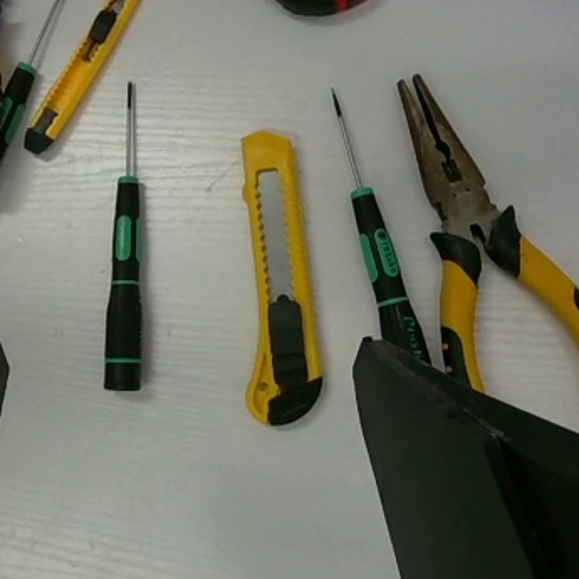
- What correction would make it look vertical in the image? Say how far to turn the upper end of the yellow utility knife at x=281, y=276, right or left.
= turn it 4 degrees right
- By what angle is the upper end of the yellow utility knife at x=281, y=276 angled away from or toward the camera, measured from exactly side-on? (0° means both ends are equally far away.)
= 8 degrees away
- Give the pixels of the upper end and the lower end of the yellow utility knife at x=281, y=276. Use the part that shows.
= x=270, y=130 and x=293, y=425
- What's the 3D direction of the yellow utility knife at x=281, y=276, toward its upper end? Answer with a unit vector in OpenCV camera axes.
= (-0.08, -0.99, 0.12)
